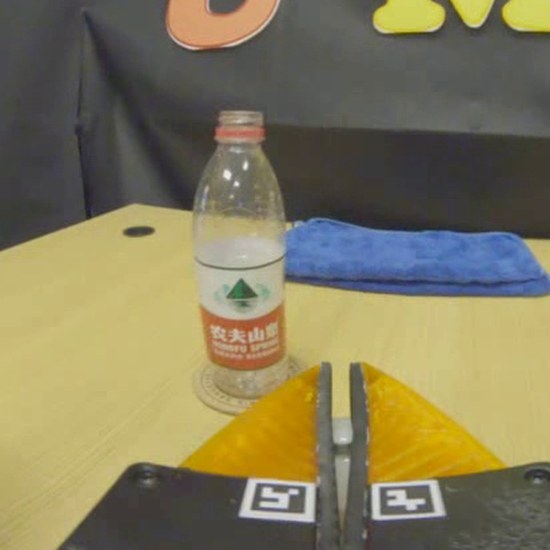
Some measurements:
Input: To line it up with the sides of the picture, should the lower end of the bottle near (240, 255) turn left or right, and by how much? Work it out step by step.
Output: Ends: lower (250, 398); upper (240, 111)
Result: Turn it 2 deg left.
